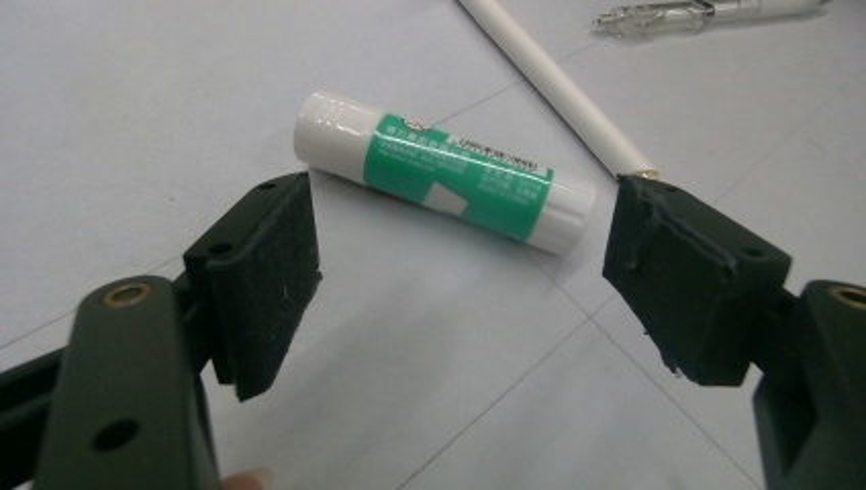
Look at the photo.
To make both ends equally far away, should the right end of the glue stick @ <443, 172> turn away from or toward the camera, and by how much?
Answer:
turn it 10 degrees away from the camera
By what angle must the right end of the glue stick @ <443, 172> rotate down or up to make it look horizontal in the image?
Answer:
turn it 20 degrees up
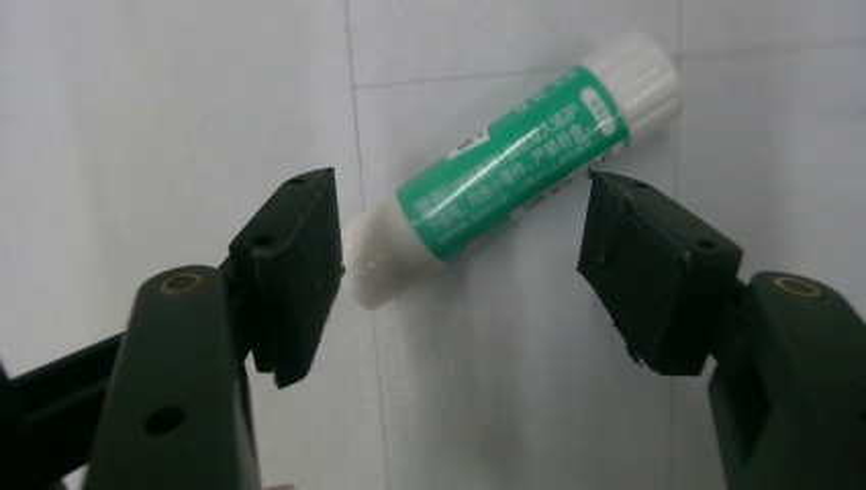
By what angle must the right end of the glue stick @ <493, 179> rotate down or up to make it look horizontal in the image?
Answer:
turn it 34 degrees down
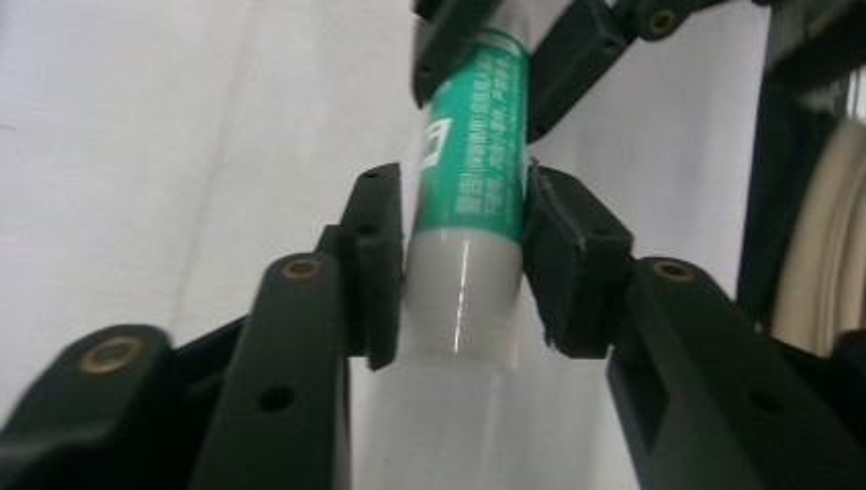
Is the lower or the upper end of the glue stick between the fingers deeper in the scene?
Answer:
upper
